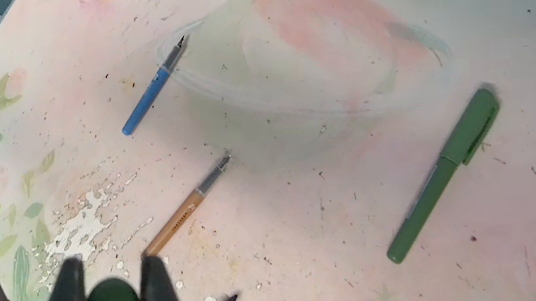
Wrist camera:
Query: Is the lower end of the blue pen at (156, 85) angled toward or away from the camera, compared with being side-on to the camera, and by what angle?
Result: toward by 6 degrees
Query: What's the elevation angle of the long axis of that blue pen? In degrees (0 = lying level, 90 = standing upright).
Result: 2 degrees
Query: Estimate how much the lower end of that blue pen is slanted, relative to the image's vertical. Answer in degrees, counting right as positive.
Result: -32
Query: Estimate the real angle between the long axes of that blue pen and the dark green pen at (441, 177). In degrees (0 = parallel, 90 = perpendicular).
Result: 5 degrees
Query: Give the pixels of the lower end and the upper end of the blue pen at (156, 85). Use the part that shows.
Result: (125, 135) and (187, 36)
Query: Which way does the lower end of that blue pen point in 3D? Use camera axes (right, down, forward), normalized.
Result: [-0.52, 0.84, -0.13]
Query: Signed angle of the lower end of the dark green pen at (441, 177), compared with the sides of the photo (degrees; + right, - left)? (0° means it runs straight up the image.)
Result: -31
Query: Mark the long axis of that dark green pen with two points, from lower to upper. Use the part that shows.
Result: (391, 260) and (493, 91)
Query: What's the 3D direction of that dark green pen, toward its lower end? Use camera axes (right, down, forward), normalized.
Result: [-0.56, 0.83, -0.04]
